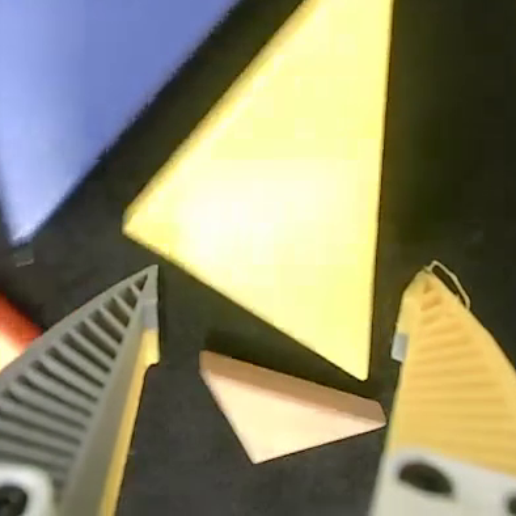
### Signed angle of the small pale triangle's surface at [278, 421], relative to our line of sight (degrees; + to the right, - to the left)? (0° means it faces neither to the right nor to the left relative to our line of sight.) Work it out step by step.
Normal (right, down, forward): (0.00, 0.58, -0.82)
Result: 2

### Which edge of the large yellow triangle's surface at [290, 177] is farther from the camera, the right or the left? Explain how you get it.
Normal (right, down, forward): (0.11, 0.56, -0.82)
Result: Right.

